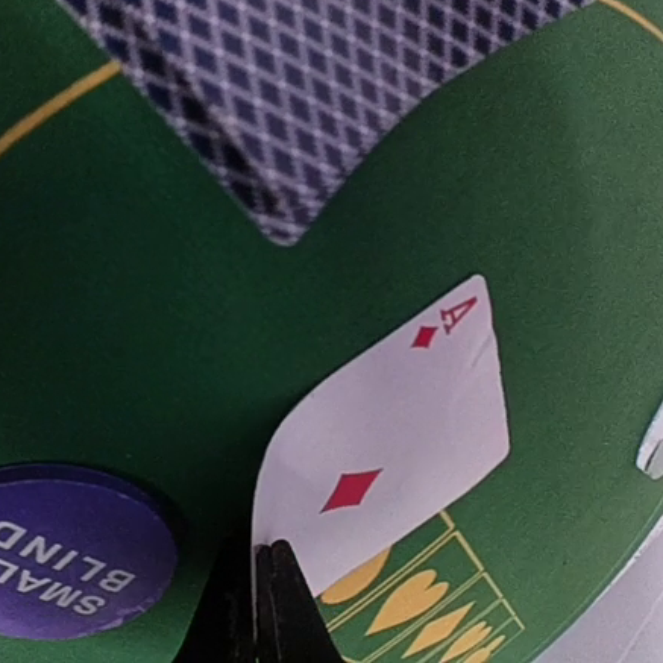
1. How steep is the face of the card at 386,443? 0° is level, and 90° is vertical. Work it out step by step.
Normal (right, down, forward): x=0.49, y=0.42, z=-0.77
Up: x=0.48, y=0.43, z=-0.76
Result: 1°
